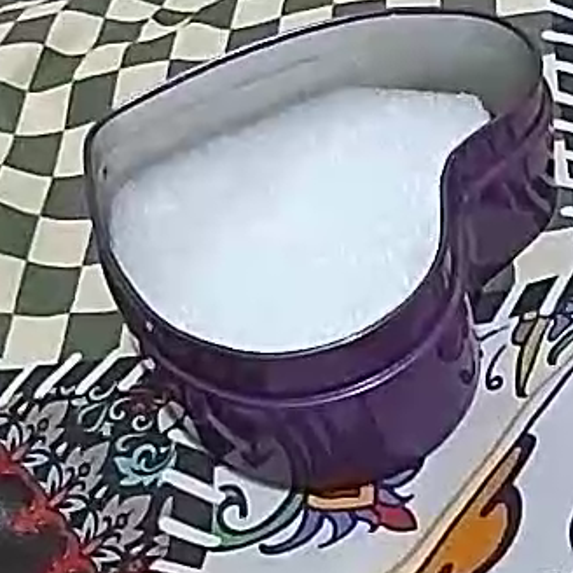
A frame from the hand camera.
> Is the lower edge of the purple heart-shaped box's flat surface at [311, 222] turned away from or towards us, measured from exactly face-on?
towards
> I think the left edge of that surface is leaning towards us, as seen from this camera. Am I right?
no
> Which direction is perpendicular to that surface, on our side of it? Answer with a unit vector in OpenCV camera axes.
(-0.16, -0.70, -0.70)
